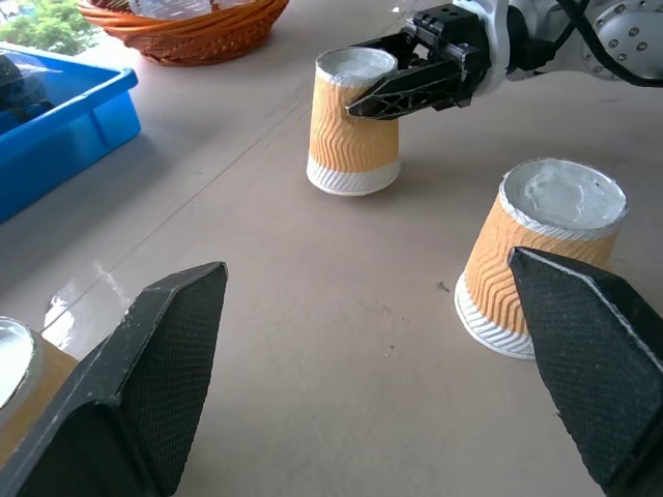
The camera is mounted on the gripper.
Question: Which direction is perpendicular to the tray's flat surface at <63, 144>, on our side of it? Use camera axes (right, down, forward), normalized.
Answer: (0.84, 0.51, -0.19)

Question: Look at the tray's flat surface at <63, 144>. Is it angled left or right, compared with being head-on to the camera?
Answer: right

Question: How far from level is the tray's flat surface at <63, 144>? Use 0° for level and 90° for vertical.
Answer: 73°

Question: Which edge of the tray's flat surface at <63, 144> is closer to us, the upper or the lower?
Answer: upper

